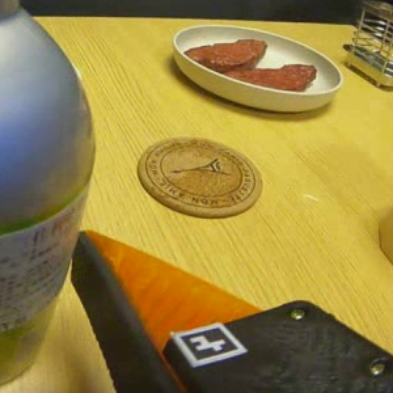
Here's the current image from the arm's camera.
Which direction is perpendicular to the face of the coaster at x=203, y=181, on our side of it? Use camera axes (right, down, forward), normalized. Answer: (0.26, -0.71, -0.66)
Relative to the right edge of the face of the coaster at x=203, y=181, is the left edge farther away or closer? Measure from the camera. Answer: Closer
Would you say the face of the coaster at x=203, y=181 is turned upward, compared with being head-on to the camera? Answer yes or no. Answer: Yes
